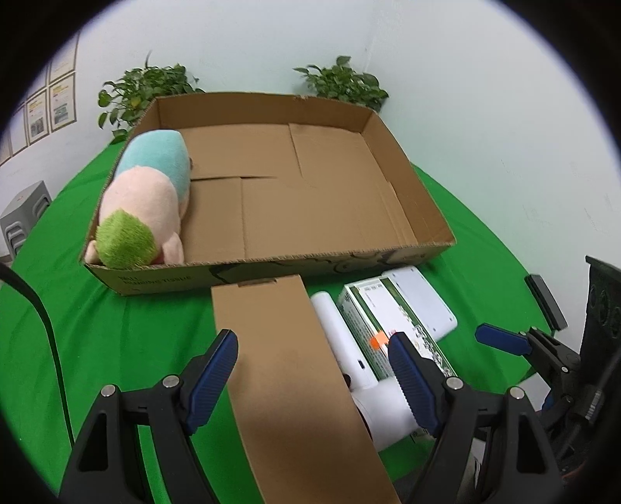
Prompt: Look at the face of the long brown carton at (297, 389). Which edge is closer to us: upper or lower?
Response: The lower edge.

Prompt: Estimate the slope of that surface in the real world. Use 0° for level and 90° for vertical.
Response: 1 degree.

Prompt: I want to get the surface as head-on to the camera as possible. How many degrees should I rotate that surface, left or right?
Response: Turn it 8 degrees left.

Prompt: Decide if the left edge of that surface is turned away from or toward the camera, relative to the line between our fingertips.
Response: Toward the camera.

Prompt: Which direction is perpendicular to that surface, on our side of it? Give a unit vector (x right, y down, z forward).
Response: [0.18, -0.72, -0.67]

